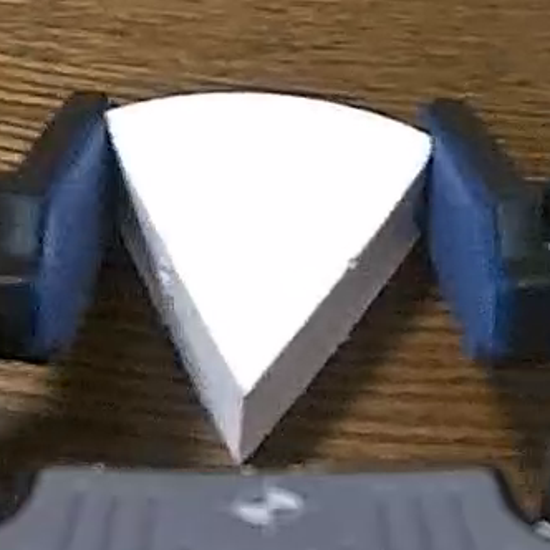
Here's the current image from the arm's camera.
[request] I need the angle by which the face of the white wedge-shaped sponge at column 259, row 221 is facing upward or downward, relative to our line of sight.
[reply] Upward by 33 degrees.
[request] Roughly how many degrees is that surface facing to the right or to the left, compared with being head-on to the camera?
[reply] 0 degrees.
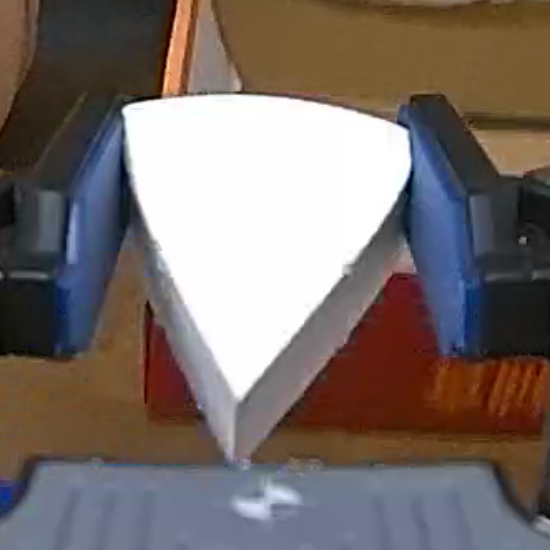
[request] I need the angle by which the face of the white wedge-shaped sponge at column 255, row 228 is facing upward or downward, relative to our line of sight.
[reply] Upward by 43 degrees.
